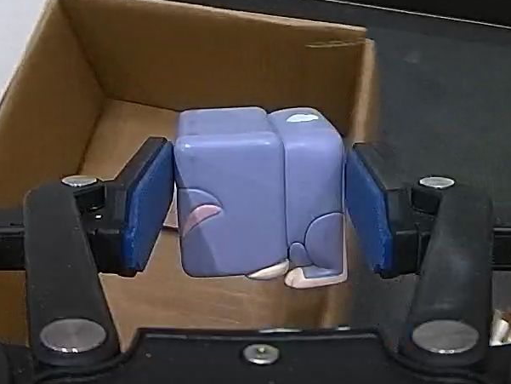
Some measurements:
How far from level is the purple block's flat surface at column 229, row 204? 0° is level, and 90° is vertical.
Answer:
43°
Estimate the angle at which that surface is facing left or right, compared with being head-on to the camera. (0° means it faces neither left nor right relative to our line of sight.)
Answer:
Left by 4°
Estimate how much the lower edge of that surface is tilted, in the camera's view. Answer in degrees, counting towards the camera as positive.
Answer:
-23
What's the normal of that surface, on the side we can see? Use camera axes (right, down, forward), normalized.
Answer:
x=-0.03, y=0.38, z=-0.93
